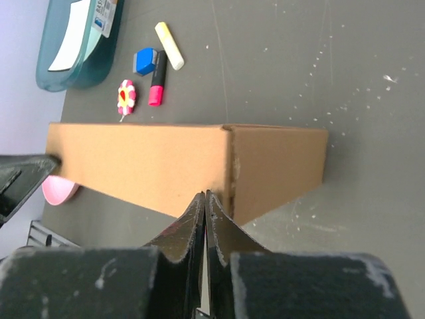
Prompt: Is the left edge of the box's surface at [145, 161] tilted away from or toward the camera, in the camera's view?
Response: Away.

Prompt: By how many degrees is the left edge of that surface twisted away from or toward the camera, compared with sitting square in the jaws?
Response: Away by 39°.

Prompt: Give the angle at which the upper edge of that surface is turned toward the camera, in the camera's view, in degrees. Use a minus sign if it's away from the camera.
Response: 1

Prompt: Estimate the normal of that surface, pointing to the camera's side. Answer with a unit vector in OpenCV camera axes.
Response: [-0.62, 0.00, -0.78]

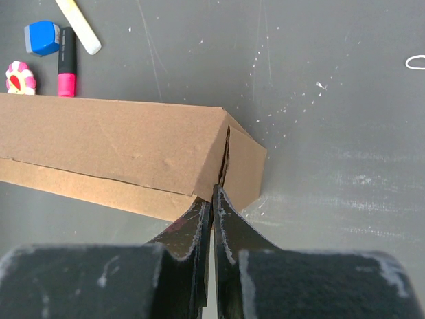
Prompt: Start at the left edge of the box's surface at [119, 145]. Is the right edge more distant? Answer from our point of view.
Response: No.

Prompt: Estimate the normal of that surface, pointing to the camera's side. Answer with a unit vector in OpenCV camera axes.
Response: [-0.25, -0.47, -0.84]

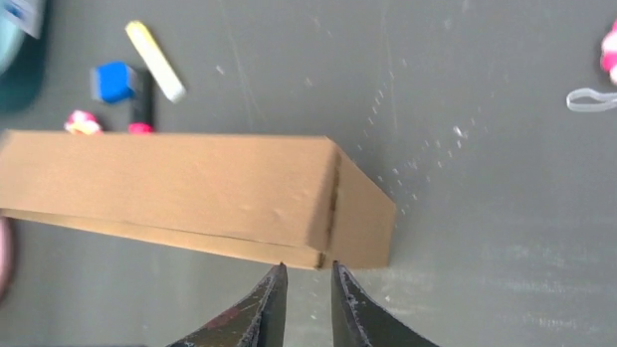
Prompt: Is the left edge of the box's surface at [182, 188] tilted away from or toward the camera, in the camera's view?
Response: Away.

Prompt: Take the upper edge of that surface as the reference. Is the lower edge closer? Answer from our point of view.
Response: Yes.

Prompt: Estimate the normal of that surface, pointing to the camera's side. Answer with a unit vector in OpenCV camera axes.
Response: [-0.30, -0.45, -0.85]

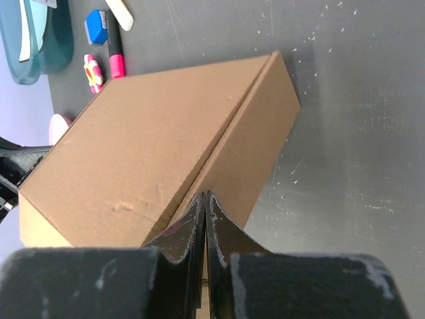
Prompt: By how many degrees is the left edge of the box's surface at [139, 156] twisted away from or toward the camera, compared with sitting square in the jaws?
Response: Away by 29°.

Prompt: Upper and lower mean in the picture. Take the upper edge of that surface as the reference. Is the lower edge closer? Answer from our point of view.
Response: Yes.

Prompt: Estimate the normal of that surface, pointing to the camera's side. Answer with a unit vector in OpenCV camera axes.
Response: [-0.47, -0.60, -0.65]

